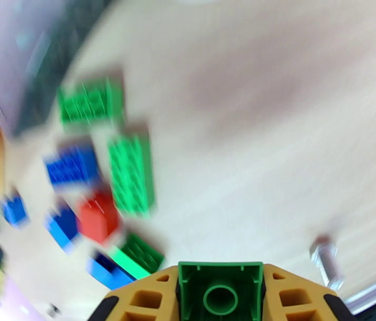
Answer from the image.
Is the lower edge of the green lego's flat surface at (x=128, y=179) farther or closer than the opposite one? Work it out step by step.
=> Normal (right, down, forward): [-0.25, 0.21, -0.95]
Result: farther
